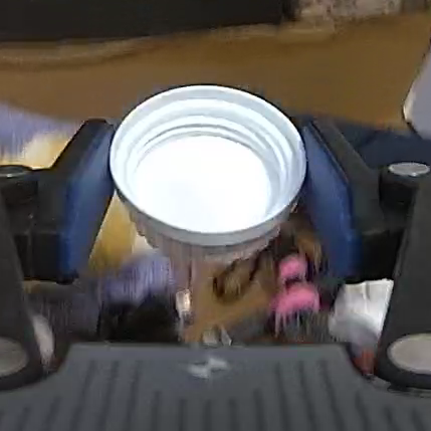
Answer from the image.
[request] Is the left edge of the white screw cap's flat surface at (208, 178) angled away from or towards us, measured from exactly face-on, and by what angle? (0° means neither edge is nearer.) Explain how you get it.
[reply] Normal (right, down, forward): x=0.13, y=-0.21, z=-0.97
Result: towards us by 7 deg
